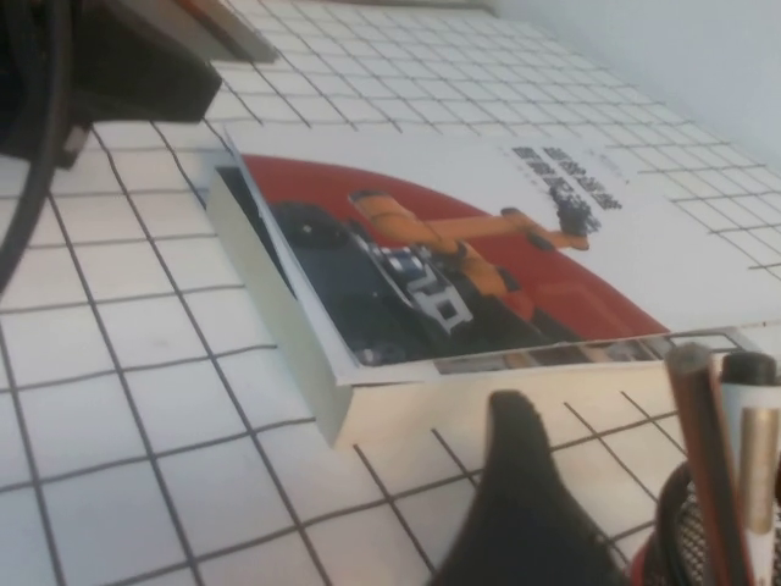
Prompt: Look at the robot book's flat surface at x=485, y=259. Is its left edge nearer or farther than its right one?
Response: Nearer.

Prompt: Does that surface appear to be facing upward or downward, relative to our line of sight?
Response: Up.

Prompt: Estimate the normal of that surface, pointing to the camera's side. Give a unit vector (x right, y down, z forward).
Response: [0.26, -0.78, -0.57]

